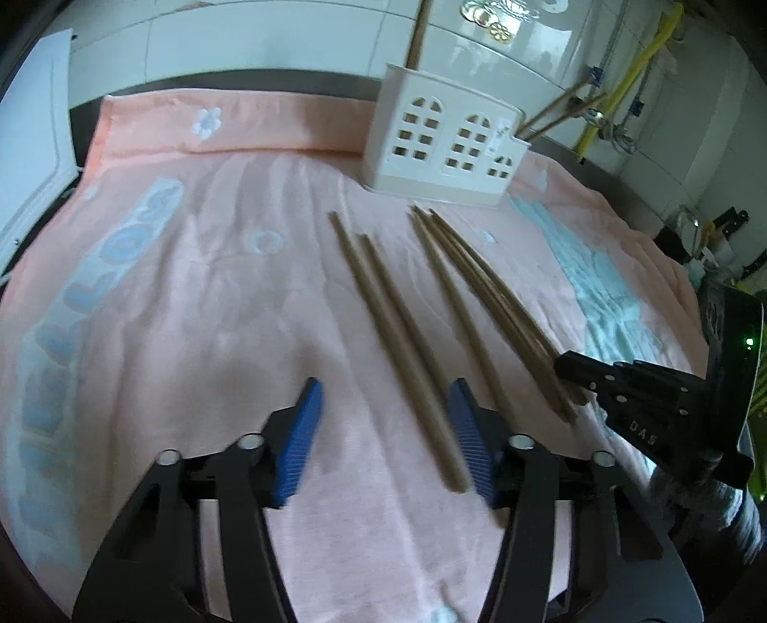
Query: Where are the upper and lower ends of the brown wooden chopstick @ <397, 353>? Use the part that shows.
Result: <330, 212> and <465, 491>
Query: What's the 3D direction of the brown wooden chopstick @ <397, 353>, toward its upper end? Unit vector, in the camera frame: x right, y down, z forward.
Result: [-0.38, -0.76, 0.53]
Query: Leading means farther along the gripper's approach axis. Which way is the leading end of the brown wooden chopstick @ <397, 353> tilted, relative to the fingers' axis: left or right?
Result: left
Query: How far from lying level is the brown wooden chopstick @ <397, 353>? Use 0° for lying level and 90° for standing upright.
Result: 0 degrees
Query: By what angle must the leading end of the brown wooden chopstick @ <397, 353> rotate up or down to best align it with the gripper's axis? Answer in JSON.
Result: {"turn": "down", "degrees": 40}
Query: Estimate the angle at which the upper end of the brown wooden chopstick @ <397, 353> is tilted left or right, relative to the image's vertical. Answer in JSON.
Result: {"direction": "left", "degrees": 26}
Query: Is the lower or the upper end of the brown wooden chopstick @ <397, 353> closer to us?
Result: the lower end
